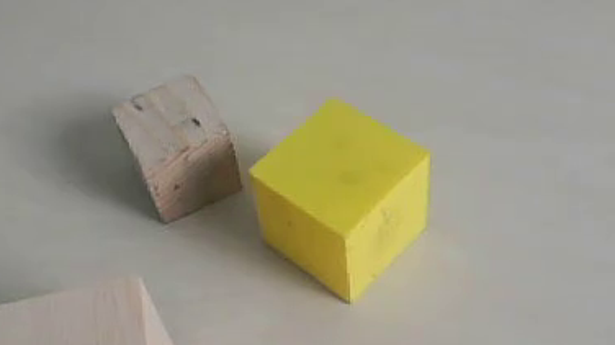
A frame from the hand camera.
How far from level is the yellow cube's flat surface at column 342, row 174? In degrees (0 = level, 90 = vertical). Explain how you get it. Normal (right, down, forward): x=-0.11, y=-0.62, z=-0.78
Up: x=-0.10, y=-0.62, z=-0.78
Result: 0°
